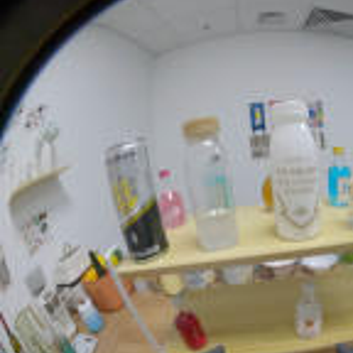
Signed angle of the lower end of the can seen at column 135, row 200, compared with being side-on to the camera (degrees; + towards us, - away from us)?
-7
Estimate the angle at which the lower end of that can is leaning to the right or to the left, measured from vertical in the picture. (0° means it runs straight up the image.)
right by 13°
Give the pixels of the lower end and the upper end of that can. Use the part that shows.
column 153, row 259 and column 125, row 141
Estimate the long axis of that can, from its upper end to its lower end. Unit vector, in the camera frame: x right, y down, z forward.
(0.21, 0.98, 0.06)
